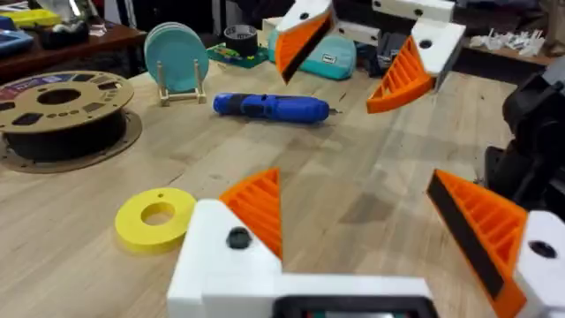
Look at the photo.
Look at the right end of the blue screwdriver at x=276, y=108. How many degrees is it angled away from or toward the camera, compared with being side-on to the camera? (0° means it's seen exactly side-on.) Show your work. Ends: right x=338, y=113; left x=213, y=103
Axis, left to right (right, down, forward): [0.99, 0.09, -0.07]
Result: toward the camera by 6 deg
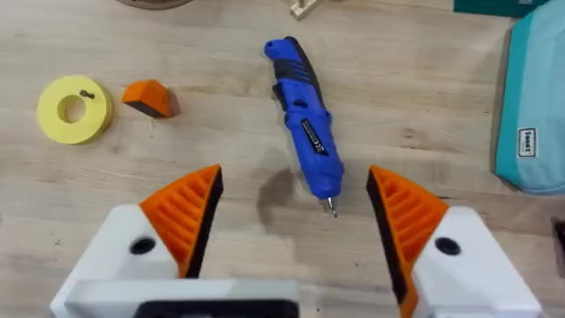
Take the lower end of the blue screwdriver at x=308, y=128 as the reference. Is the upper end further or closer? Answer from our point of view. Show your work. Ends: upper x=282, y=36; lower x=334, y=217
Axis, lower to upper (right, down, forward): [-0.26, -0.96, 0.13]
Result: further
